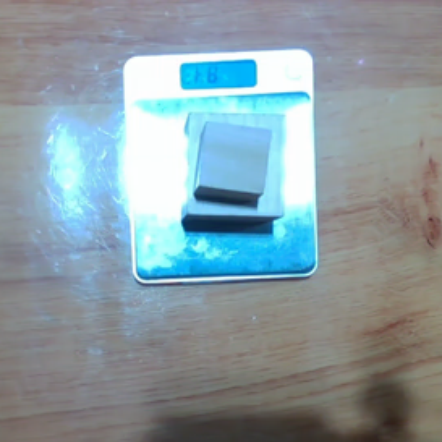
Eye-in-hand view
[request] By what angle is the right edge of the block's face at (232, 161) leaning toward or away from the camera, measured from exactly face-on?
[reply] 5 degrees away.
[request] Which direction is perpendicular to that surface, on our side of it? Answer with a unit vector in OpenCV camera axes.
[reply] [0.08, -0.04, -1.00]
